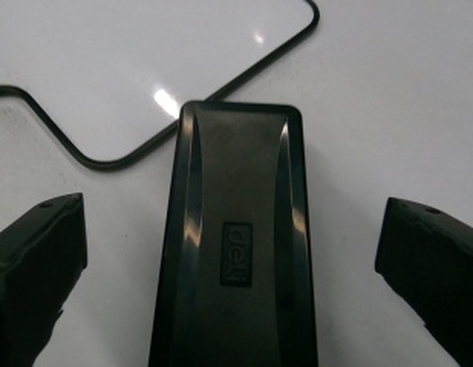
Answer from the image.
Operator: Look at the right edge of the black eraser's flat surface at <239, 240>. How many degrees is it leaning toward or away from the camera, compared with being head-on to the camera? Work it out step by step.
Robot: Normal (right, down, forward): x=0.08, y=-0.43, z=-0.90
Result: 5° away
